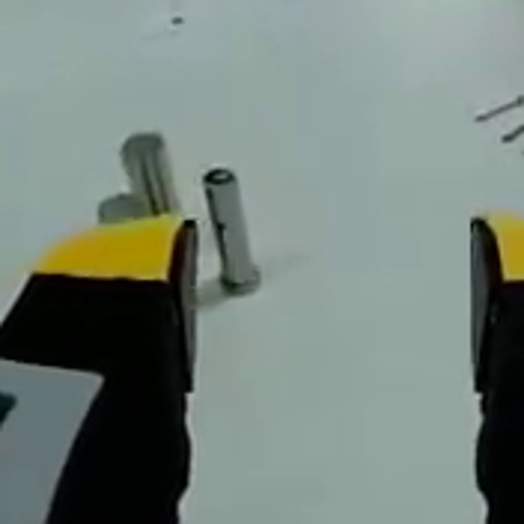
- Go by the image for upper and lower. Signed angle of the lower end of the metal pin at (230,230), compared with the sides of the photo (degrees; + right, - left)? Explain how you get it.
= Ends: lower (244,292); upper (217,168)
Result: 12
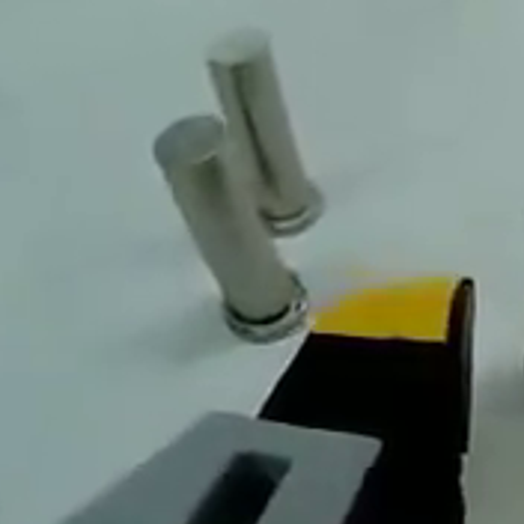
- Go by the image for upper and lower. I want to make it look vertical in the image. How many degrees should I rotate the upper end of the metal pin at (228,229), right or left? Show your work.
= Ends: upper (182,119); lower (282,336)
Result: turn it right by 25 degrees
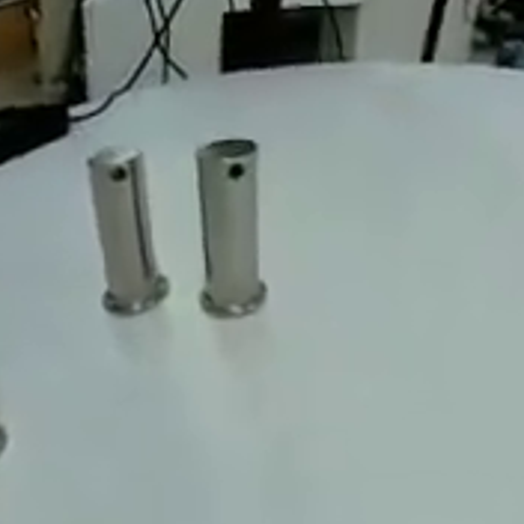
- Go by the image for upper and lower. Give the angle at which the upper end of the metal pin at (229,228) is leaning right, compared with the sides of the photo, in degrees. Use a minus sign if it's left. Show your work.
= Ends: upper (225,140); lower (235,317)
Result: -3
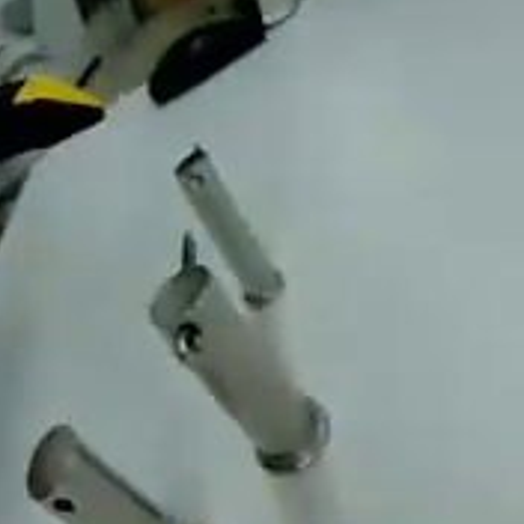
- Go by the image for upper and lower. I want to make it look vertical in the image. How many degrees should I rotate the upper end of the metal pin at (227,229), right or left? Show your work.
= Ends: upper (185,157); lower (273,299)
Result: turn it right by 32 degrees
